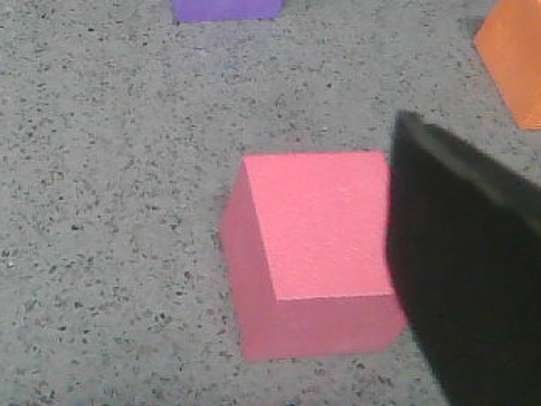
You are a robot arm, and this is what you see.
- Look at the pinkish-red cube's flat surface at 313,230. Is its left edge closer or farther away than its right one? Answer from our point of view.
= closer
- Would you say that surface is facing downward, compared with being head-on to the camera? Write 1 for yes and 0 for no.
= 0
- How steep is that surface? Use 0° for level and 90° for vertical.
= 1 deg
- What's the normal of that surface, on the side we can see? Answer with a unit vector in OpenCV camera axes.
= x=0.21, y=-0.49, z=-0.85
